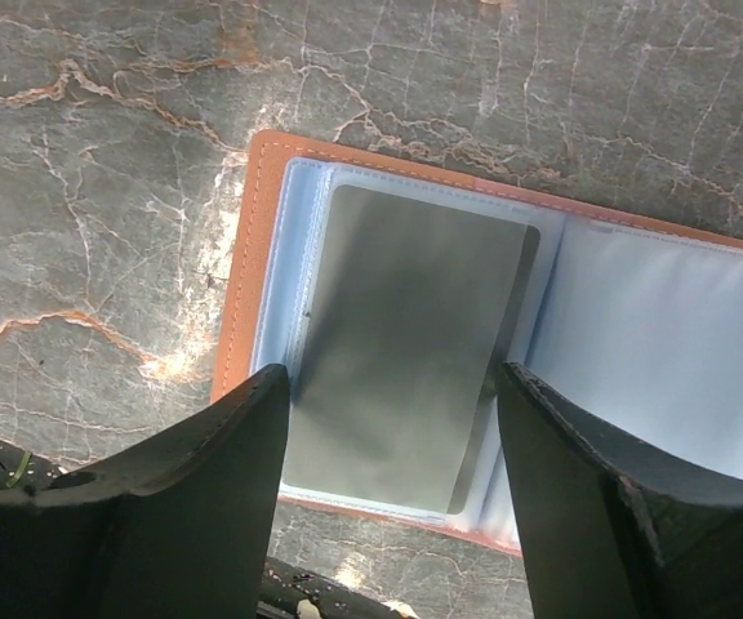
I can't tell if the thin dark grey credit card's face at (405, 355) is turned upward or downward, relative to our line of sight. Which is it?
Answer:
Down.
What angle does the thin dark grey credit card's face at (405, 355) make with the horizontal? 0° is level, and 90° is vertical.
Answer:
4 degrees.
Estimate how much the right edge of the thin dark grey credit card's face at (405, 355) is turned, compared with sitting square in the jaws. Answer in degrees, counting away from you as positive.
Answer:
0
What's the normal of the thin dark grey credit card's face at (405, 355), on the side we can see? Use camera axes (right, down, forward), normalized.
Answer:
[-0.05, 0.27, -0.96]
